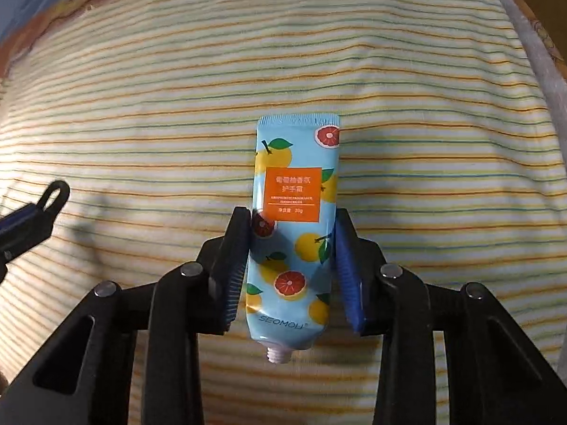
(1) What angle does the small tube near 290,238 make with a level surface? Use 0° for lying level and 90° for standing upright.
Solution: 6 degrees
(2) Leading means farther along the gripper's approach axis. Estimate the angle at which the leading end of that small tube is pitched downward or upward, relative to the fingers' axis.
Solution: up by 57 degrees
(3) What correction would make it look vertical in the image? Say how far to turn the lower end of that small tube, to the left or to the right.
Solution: turn it right by 4 degrees
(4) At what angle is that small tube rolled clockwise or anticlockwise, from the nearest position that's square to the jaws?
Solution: clockwise by 5 degrees
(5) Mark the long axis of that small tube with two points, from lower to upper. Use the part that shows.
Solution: 280,363 and 298,111
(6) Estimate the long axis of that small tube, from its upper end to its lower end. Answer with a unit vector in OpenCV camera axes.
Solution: x=-0.07, y=1.00, z=-0.06
